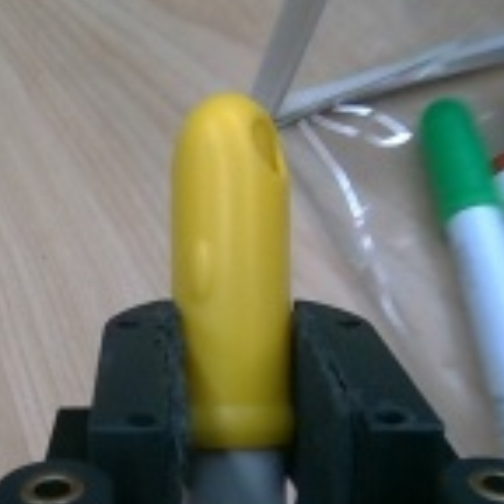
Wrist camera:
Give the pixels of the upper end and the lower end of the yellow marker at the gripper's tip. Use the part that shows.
227,95 and 241,449
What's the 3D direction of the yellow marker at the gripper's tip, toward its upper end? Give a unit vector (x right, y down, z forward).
[-0.05, -0.97, 0.22]
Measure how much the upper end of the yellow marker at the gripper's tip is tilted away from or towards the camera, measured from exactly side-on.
12 degrees away from the camera
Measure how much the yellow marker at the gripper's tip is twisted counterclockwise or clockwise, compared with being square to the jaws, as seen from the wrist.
2 degrees counterclockwise
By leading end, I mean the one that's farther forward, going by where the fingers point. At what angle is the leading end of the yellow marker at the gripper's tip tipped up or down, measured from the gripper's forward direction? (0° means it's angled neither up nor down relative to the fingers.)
63 degrees up
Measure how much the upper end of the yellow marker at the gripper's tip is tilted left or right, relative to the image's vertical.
2 degrees left
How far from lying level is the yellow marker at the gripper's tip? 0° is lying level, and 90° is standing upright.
26 degrees
